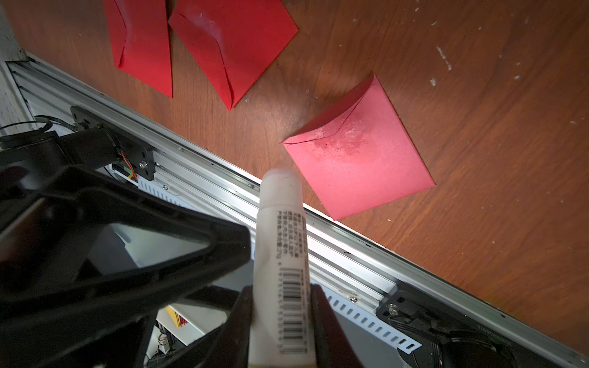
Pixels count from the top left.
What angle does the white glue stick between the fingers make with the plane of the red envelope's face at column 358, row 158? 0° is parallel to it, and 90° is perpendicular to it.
55°
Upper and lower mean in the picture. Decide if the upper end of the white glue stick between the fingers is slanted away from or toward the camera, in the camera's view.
away from the camera
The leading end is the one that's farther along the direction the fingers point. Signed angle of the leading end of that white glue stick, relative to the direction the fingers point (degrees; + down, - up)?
-30
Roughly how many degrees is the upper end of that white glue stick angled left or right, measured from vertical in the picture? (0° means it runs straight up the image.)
0°
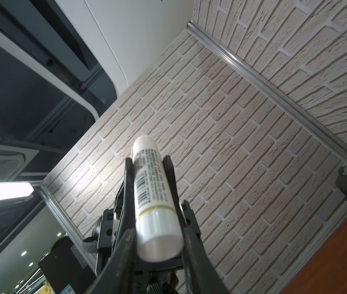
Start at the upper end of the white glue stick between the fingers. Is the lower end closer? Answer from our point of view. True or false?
true
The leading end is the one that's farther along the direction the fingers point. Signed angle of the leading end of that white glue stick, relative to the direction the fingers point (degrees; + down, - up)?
-7
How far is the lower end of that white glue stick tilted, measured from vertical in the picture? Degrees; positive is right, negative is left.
8
